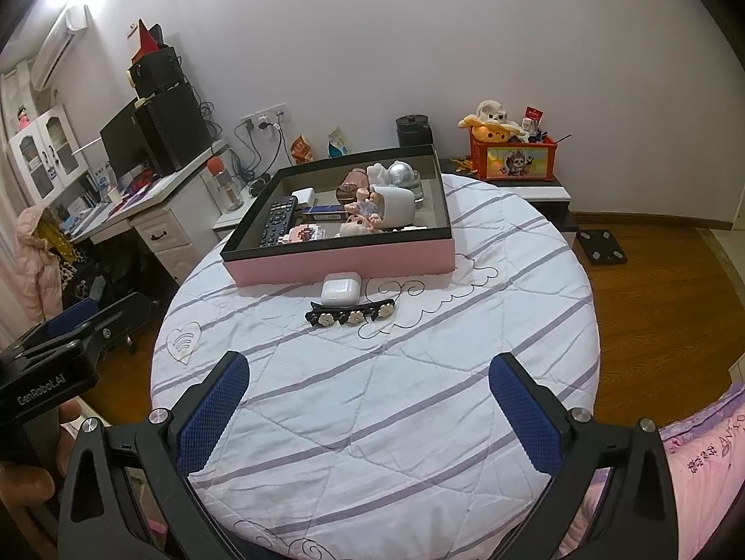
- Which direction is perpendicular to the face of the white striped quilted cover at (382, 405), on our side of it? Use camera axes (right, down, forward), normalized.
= [-0.20, -0.68, -0.71]
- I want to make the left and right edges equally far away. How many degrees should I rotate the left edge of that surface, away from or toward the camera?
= Turn it toward the camera by 10 degrees
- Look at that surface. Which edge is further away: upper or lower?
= Upper
